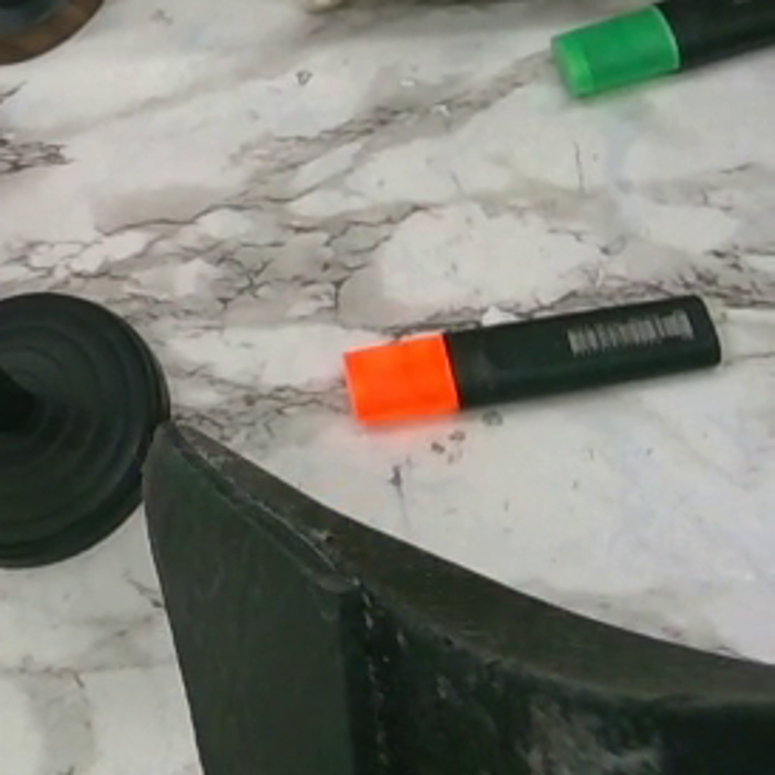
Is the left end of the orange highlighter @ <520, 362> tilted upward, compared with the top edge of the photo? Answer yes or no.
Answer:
no
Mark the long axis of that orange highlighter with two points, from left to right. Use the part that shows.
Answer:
<349, 391> and <716, 330>
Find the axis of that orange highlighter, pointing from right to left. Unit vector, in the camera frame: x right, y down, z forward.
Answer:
(-0.98, 0.19, 0.01)
